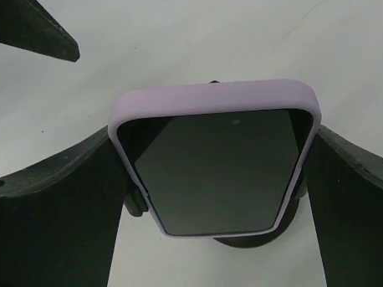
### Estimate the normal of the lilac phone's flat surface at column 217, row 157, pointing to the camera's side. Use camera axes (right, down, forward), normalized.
[0.00, 0.85, -0.52]

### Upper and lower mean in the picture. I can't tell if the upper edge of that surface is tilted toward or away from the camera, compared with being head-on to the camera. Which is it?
Toward the camera.

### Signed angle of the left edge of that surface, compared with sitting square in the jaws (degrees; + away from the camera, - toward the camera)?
-3

